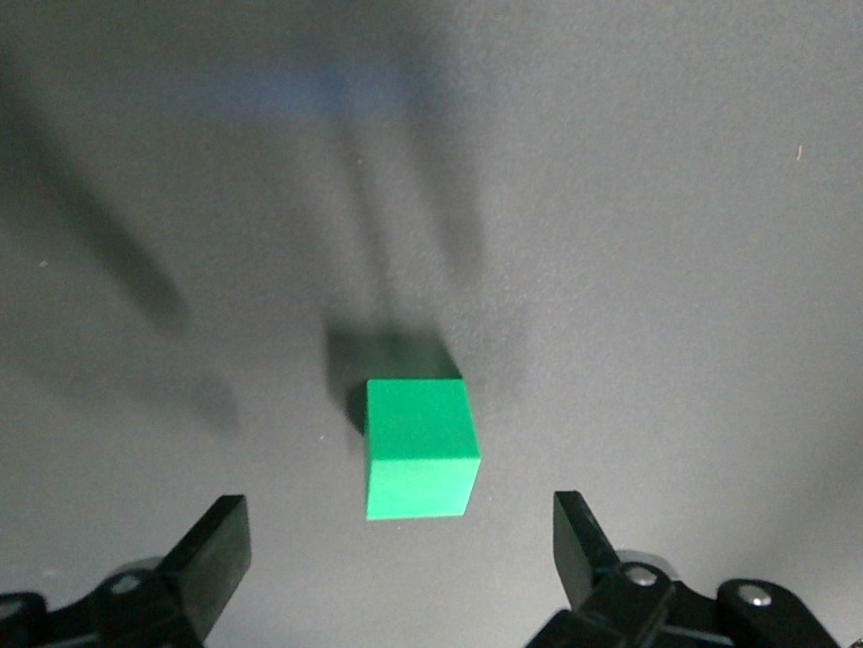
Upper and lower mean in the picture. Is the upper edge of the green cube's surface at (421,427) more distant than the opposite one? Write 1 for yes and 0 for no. 1
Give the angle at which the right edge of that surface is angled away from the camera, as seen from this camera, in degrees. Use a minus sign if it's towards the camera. 7
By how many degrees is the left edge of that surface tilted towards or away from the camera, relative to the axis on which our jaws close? 7 deg towards the camera.
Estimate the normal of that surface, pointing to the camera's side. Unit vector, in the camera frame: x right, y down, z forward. [0.11, -0.74, -0.67]
